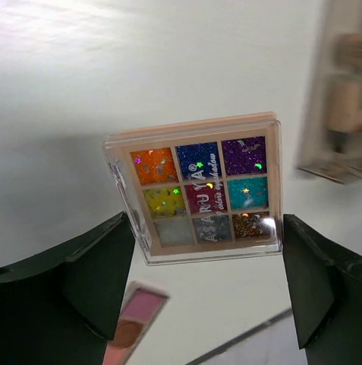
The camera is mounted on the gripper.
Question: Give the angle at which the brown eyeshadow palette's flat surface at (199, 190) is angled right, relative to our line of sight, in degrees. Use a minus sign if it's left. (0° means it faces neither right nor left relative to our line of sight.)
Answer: -5

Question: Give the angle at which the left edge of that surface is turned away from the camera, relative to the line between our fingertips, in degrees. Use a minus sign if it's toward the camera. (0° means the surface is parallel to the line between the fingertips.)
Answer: 0

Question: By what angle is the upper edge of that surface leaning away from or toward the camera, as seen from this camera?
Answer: Toward by 33 degrees.

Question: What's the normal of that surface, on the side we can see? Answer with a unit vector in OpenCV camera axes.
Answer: x=-0.12, y=0.53, z=-0.84

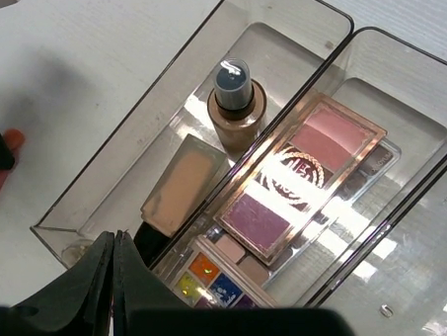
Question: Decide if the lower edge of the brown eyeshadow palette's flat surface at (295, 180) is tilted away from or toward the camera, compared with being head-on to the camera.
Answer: Toward.

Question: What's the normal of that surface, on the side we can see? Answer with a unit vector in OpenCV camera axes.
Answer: x=-0.14, y=-0.18, z=-0.97

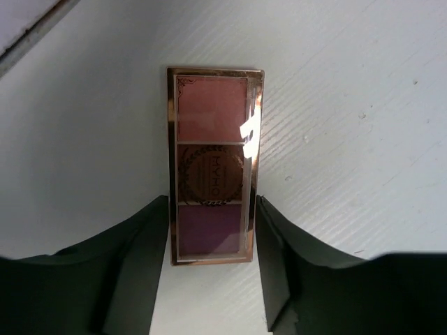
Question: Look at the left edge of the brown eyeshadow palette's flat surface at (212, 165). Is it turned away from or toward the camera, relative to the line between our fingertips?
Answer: Toward.

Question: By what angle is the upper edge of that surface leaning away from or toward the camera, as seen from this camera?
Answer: Toward by 14 degrees.

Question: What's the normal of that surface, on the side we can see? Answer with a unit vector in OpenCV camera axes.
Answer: x=0.14, y=0.24, z=-0.96

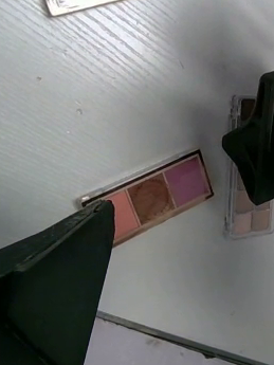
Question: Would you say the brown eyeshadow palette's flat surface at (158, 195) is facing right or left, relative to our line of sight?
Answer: Right.

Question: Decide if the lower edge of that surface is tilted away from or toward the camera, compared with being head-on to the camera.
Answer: Away.

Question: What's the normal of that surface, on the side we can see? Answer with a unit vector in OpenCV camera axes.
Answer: x=0.31, y=0.22, z=-0.93

